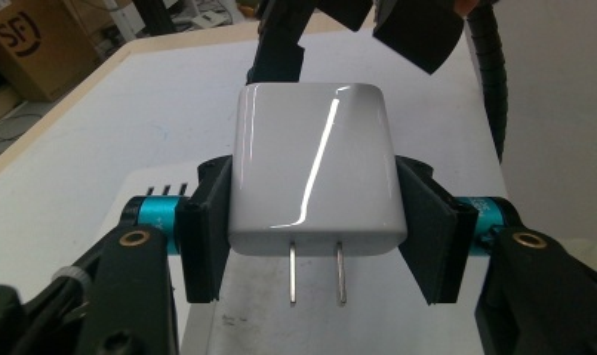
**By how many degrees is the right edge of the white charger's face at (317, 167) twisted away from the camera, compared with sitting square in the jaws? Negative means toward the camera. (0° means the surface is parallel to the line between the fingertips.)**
0

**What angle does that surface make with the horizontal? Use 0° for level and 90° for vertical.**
21 deg

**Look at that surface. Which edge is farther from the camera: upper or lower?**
Upper

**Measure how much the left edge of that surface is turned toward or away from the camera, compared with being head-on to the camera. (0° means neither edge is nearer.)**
Toward by 7 deg

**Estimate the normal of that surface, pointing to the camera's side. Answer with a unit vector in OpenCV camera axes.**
[0.05, -0.44, -0.90]

